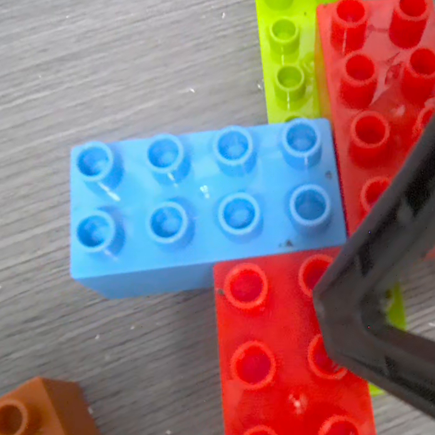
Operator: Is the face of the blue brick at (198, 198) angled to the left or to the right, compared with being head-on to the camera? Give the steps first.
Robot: Normal (right, down, forward): [-0.18, -0.42, -0.89]
Result: left
